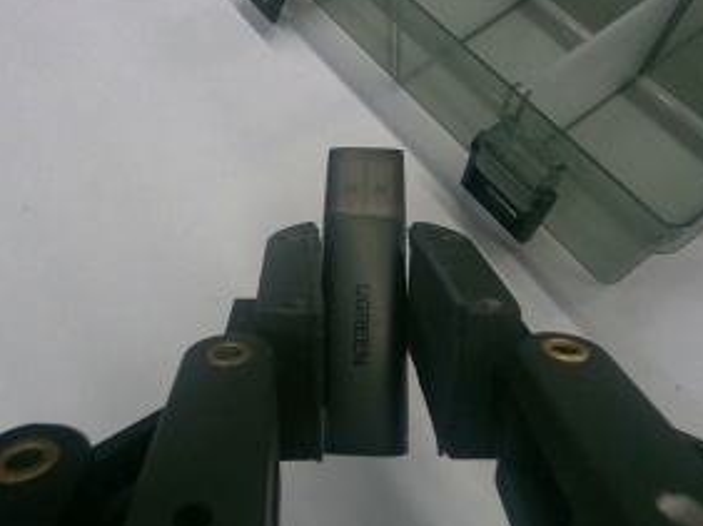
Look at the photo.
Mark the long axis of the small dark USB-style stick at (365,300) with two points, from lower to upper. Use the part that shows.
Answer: (363,455) and (367,148)
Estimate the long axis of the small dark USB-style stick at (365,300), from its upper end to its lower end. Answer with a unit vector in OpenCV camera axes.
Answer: x=-0.02, y=0.95, z=-0.30
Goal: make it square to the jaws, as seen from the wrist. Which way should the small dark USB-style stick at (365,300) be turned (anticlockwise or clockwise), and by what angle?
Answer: Turn it 2° anticlockwise.
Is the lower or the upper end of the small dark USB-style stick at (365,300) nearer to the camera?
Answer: Lower.
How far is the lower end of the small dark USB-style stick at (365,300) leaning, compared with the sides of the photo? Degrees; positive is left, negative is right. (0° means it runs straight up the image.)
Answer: 1
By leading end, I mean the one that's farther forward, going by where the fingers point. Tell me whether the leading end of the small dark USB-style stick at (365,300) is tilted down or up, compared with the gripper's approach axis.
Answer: Up.
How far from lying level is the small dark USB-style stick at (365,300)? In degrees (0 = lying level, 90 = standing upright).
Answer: 4°.
